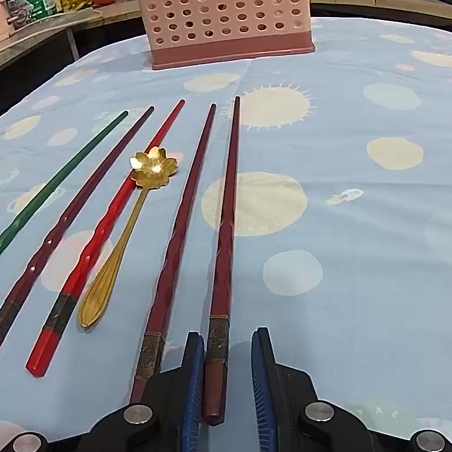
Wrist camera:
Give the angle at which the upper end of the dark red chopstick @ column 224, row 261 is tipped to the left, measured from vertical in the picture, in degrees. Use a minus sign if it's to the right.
-5
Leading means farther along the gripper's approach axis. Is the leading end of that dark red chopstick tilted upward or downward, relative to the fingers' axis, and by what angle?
upward by 33°
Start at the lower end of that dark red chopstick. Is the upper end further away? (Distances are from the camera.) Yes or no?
yes
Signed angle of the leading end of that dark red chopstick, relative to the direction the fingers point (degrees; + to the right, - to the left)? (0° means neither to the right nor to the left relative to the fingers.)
3
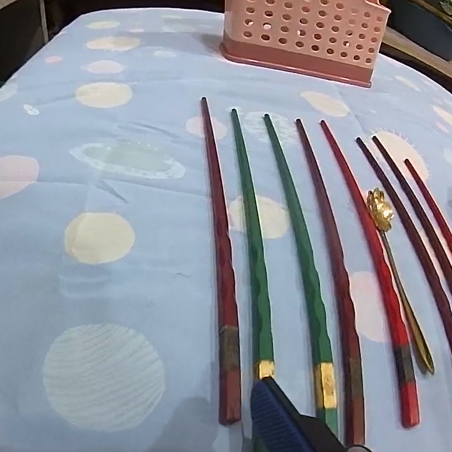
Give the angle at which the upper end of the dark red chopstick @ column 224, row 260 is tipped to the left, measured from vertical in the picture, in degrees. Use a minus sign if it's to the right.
5
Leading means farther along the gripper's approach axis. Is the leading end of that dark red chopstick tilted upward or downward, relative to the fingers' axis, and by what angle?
upward by 41°
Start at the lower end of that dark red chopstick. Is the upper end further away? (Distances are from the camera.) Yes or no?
yes
